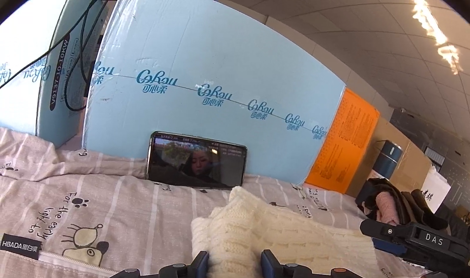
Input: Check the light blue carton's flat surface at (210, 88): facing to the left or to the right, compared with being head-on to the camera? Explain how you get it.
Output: Normal (right, down, forward): (0.48, 0.32, -0.82)
Result: to the right
